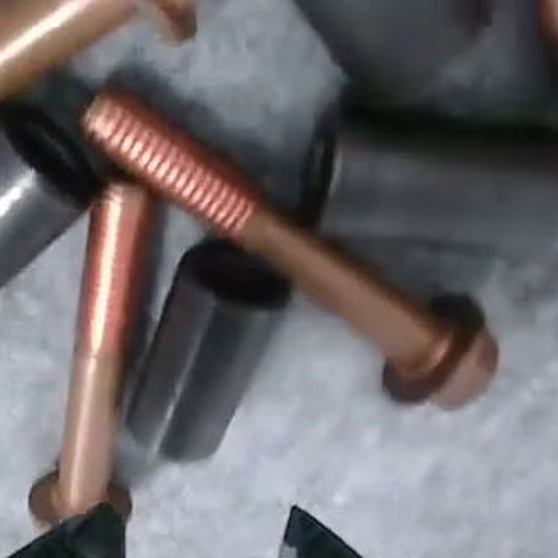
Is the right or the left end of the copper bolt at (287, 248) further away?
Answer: right
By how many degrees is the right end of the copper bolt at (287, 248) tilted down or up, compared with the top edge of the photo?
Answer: down by 36°
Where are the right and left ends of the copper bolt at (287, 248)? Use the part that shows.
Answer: (483, 390) and (91, 104)
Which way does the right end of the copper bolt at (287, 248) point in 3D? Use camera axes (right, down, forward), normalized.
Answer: x=0.77, y=0.55, z=0.32
